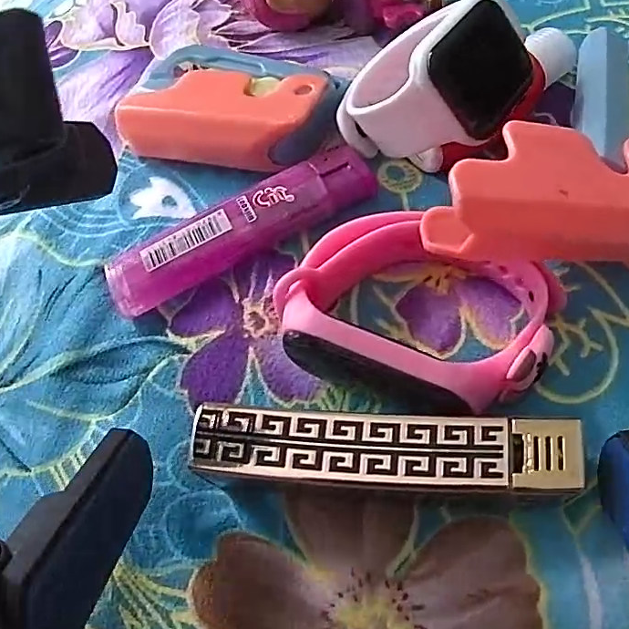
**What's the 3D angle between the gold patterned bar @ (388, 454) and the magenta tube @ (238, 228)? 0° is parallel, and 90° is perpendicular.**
36°

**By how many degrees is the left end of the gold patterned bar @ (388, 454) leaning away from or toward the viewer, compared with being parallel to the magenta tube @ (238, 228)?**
Away by 7°

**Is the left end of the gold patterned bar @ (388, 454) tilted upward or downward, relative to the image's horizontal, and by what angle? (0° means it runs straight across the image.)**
Up by 4°

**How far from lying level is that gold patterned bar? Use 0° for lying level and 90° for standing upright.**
1°

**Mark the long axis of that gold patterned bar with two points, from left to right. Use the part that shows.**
(191, 434) and (586, 459)

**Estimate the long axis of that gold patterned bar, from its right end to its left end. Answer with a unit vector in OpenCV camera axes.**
[-0.98, -0.05, 0.20]

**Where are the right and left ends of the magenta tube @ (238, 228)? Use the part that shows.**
(368, 161) and (111, 299)

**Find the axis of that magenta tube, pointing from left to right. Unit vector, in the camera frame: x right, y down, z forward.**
[0.87, -0.49, 0.08]

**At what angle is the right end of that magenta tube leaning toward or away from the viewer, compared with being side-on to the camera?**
Away by 2°

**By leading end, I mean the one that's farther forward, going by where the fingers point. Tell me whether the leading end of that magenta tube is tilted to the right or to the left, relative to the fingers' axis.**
Right

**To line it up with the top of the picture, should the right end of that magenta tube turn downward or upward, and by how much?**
Turn it down by 28°

